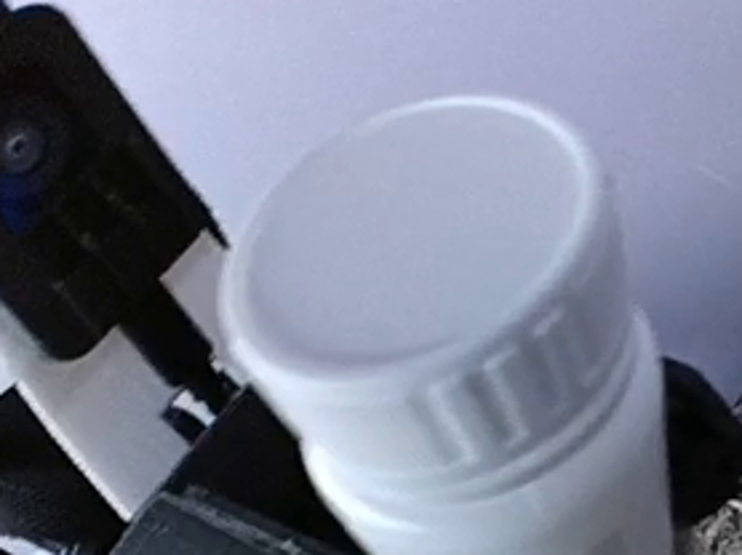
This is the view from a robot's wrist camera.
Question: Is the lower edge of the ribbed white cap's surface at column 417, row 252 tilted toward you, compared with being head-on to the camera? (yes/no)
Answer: yes

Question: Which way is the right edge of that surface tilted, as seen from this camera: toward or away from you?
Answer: toward

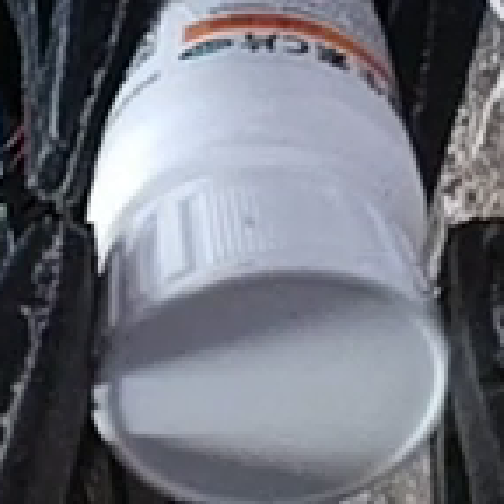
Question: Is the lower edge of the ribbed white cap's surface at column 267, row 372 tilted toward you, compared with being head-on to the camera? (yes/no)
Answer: no

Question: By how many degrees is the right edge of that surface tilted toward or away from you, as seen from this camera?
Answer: 4 degrees away

